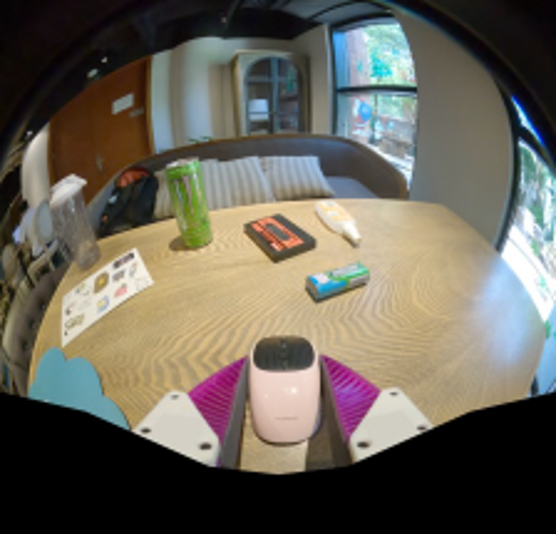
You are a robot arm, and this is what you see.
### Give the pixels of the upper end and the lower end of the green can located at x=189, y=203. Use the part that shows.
x=180, y=159 and x=199, y=247

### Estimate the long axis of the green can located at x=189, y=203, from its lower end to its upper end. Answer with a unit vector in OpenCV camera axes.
(-0.03, -0.78, -0.62)

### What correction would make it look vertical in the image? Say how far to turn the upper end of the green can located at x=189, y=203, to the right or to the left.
Turn it 12° right

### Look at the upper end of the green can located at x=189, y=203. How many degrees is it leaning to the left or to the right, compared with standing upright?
0°

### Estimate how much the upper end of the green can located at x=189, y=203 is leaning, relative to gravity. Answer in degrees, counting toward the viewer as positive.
0

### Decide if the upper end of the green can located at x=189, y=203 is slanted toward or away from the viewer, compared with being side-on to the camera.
Toward

